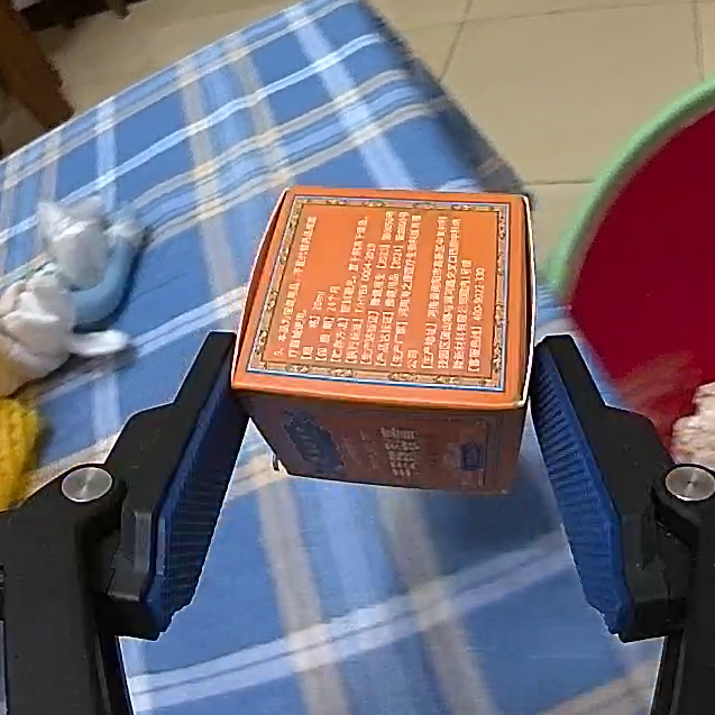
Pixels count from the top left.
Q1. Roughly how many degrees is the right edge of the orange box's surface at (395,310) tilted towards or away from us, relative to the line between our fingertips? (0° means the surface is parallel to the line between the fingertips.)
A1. 5° towards.

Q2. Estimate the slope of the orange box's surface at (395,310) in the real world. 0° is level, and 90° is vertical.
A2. 19°.

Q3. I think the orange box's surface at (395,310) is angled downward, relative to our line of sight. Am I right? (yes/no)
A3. No.

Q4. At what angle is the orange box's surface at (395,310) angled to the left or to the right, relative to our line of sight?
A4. 5° left.

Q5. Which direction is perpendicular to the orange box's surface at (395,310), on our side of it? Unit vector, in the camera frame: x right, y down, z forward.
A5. x=-0.13, y=-0.39, z=-0.91

